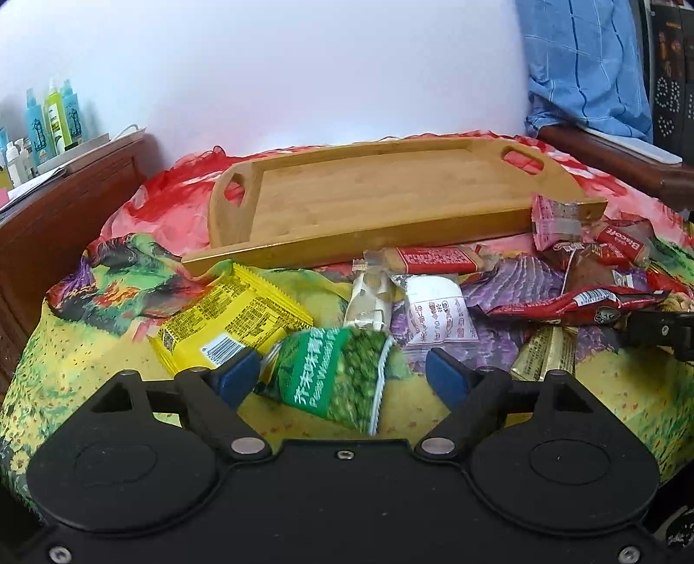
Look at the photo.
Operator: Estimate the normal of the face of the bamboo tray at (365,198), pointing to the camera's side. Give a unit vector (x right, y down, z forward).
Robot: x=-0.08, y=-0.80, z=-0.60
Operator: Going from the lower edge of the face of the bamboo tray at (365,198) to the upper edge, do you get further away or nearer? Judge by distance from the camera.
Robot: further away
